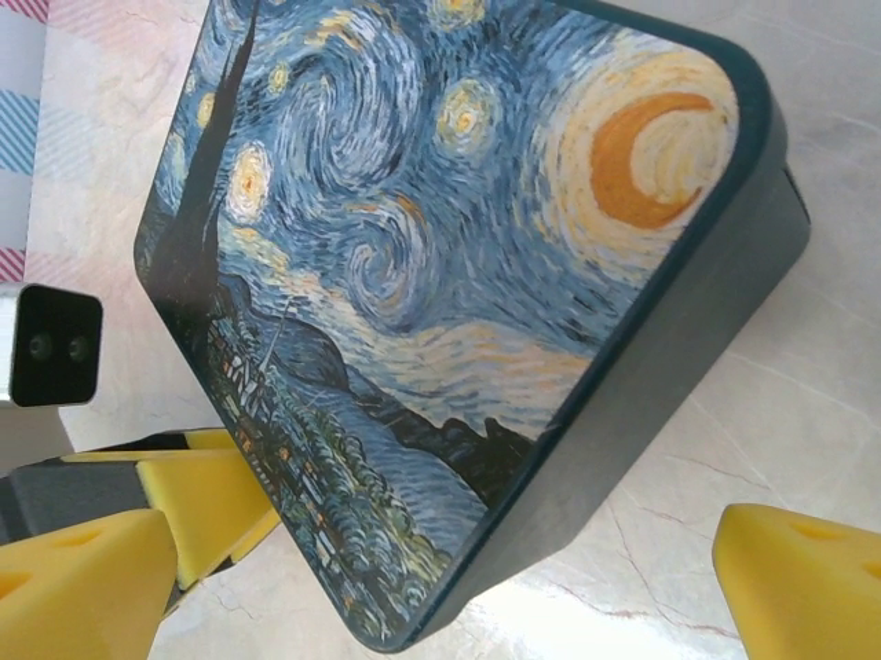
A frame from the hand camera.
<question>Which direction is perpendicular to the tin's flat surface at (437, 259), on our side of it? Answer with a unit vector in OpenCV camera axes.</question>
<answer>x=-0.63, y=-0.04, z=-0.77</answer>
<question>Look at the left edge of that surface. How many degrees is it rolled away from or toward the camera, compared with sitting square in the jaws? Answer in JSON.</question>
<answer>{"direction": "away", "degrees": 39}</answer>
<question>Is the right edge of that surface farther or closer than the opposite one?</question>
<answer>closer</answer>
